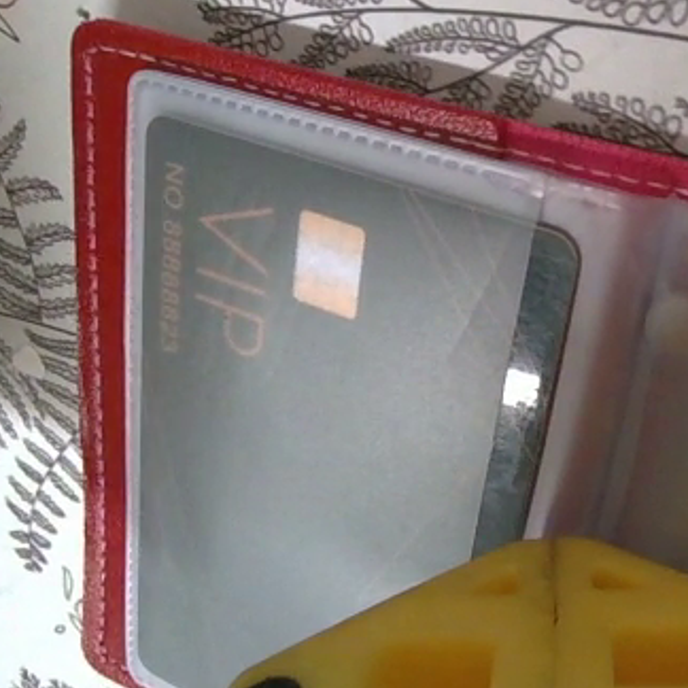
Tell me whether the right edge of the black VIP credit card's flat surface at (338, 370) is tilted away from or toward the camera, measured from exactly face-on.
Toward.

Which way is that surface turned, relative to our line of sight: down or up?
Down.

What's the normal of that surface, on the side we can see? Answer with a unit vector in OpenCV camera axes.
(-0.58, 0.31, -0.76)

